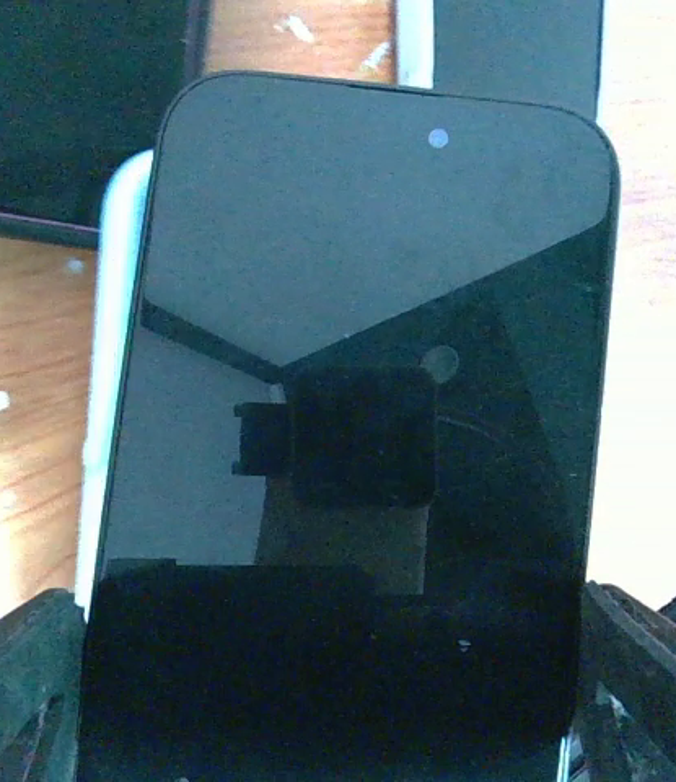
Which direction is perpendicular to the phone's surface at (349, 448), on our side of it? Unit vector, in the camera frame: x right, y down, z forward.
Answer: (0.05, -0.08, -1.00)
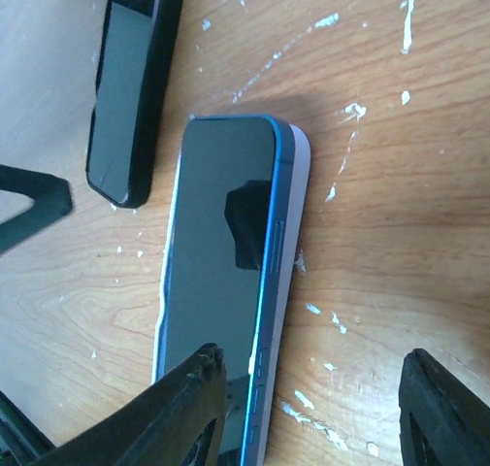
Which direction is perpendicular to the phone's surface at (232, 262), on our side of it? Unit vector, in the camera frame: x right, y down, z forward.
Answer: (-0.78, 0.02, -0.62)
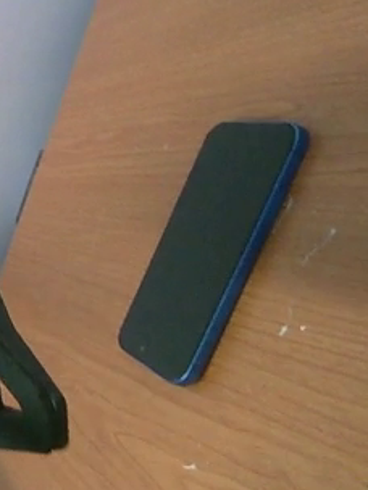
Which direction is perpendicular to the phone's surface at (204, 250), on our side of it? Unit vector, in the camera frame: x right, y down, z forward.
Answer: (-0.76, -0.31, -0.57)
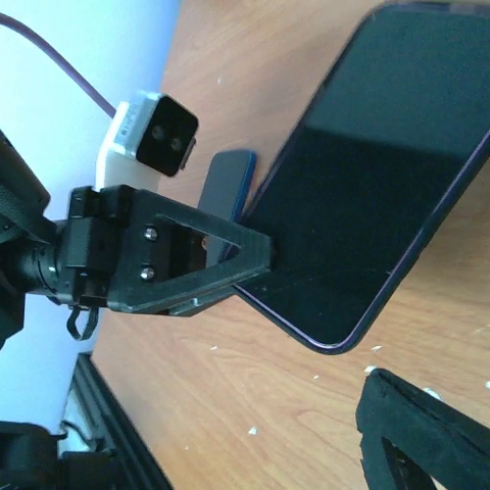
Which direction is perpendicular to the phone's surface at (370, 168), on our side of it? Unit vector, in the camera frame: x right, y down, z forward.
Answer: (-0.55, -0.23, -0.81)
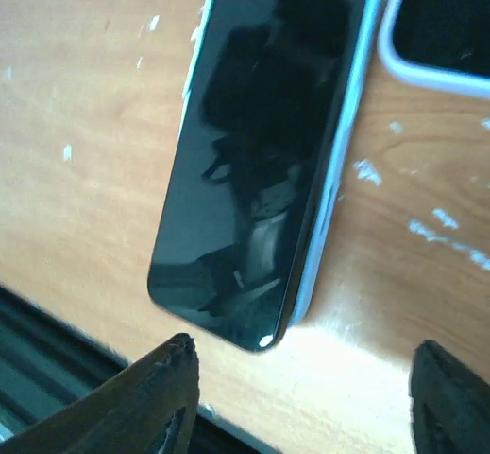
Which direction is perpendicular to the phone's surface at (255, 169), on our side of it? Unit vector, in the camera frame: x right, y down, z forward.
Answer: (-0.54, -0.03, -0.84)
